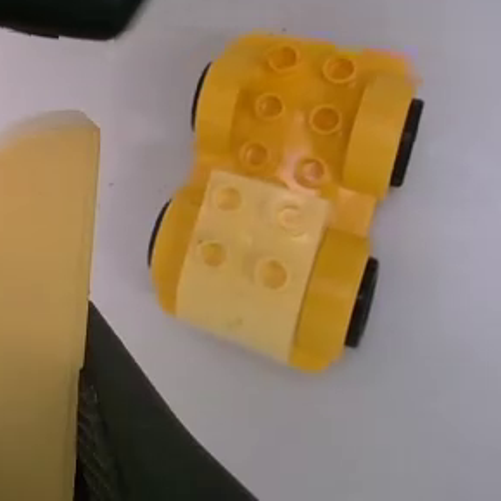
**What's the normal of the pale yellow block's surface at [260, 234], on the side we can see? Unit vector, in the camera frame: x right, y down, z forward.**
x=-0.10, y=-0.07, z=-0.99

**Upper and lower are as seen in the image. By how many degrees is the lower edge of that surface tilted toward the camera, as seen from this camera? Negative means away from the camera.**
5

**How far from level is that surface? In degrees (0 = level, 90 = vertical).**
3 degrees

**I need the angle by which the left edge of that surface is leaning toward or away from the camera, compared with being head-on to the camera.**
away by 5 degrees

